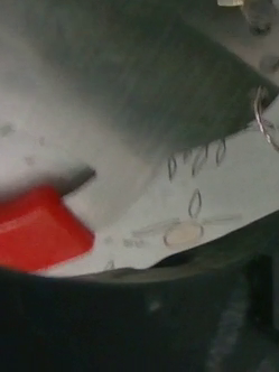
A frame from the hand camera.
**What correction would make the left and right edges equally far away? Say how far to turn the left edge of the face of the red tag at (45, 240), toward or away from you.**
turn it 4 deg away from me

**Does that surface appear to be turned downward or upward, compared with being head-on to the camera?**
down

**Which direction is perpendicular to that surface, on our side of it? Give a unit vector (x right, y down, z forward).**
x=0.12, y=0.68, z=-0.73

